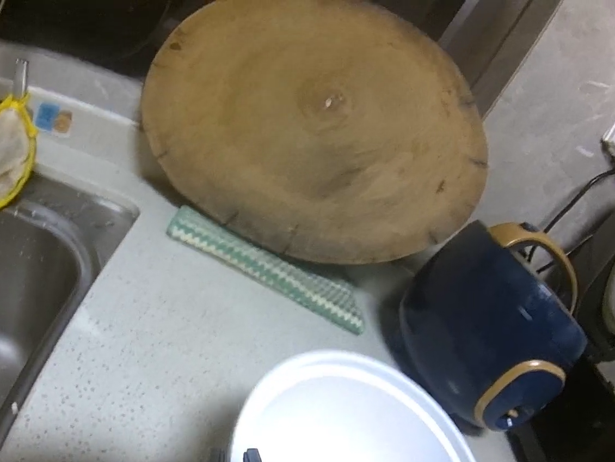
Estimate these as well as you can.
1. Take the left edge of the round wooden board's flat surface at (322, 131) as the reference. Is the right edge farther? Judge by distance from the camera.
yes
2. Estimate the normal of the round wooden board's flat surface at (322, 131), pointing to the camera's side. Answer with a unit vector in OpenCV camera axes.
x=0.14, y=0.09, z=-0.99
